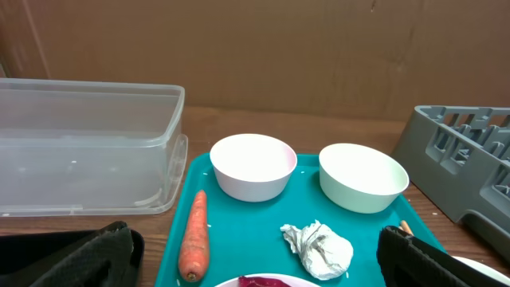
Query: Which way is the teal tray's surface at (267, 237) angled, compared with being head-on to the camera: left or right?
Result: Right
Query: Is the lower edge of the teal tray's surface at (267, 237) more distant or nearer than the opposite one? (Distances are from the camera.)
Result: Nearer
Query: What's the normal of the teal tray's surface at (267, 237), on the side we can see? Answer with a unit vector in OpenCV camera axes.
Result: [0.09, -0.86, -0.51]
